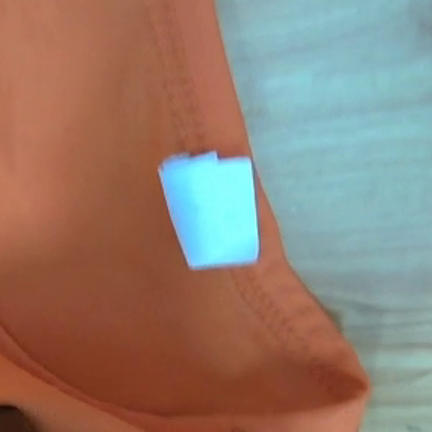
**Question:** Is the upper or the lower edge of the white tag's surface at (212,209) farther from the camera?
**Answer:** the lower edge

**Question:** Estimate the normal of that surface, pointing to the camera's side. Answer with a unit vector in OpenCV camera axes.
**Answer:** x=0.06, y=0.44, z=-0.90

